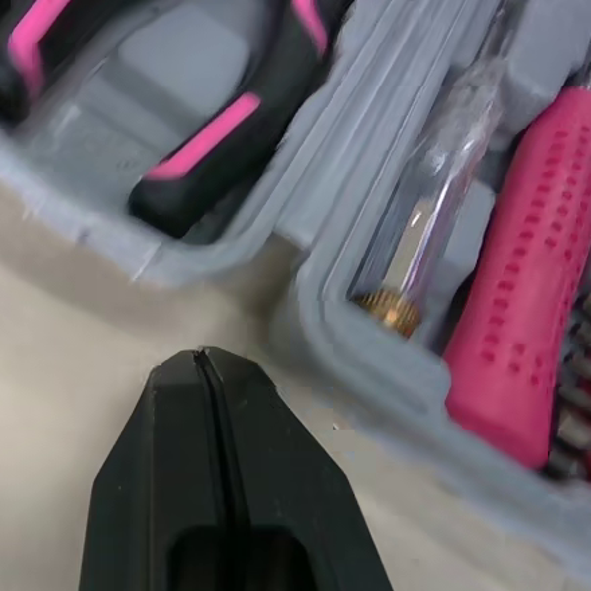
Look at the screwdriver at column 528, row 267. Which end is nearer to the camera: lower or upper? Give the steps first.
Ends: upper column 578, row 52; lower column 485, row 455
Axis, lower to upper (right, down, forward): (0.34, -0.78, 0.53)
Result: the lower end
